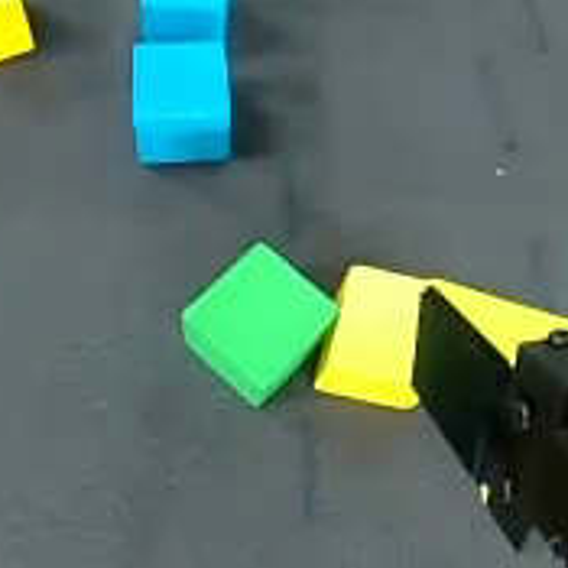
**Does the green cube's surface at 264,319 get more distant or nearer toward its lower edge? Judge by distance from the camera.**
nearer

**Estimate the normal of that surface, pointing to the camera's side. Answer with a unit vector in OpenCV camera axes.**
(0.08, -0.32, -0.94)

